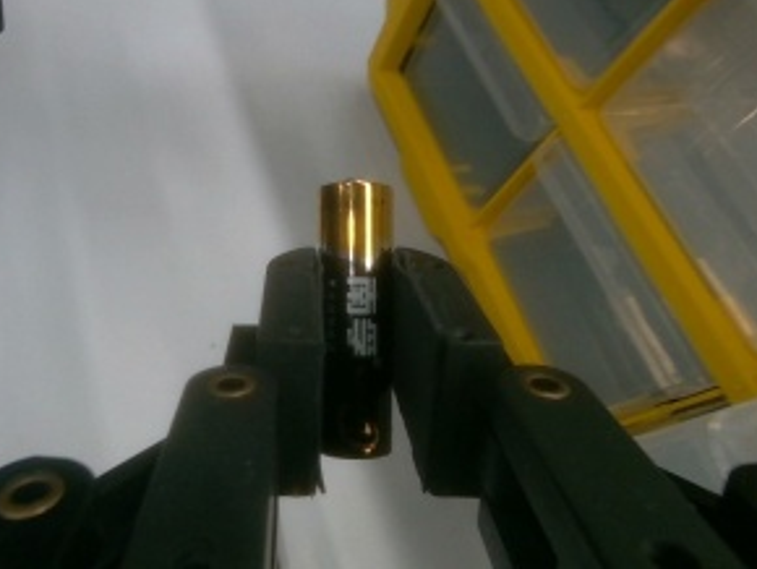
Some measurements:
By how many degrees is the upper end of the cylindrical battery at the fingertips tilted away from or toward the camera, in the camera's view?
3 degrees away

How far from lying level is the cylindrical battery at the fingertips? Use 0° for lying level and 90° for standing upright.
20 degrees

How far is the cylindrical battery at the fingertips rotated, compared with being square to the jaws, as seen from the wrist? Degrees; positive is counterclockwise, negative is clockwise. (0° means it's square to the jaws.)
0

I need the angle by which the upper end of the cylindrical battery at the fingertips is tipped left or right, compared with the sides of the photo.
1 degree left

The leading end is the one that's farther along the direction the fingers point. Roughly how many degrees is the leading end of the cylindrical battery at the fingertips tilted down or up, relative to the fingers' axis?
64 degrees up

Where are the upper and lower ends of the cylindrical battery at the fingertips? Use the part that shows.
<355, 181> and <359, 457>

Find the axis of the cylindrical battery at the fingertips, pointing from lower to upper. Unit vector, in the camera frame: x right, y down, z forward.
x=-0.01, y=-1.00, z=0.10

